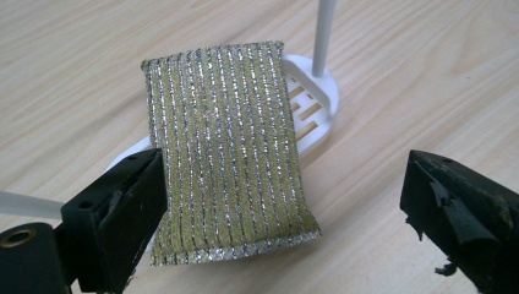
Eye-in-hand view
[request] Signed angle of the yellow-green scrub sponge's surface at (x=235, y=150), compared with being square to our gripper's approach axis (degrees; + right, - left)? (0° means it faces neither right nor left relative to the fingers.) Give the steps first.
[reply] Normal (right, down, forward): (-0.05, -0.26, -0.96)
Fingers: (0.00, -0.30, 0.95)
Result: -3
